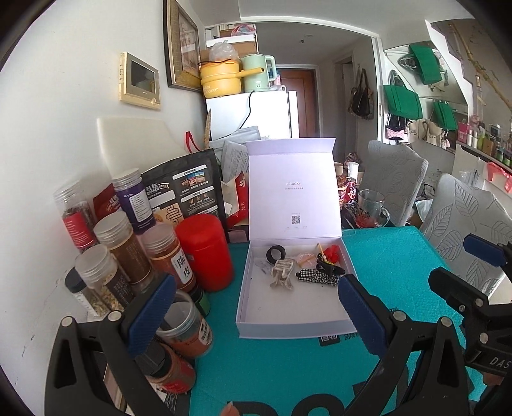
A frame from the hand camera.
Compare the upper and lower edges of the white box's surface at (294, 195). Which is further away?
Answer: the upper edge
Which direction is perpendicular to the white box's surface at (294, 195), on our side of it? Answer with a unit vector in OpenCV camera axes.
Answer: (-0.14, -0.21, -0.97)
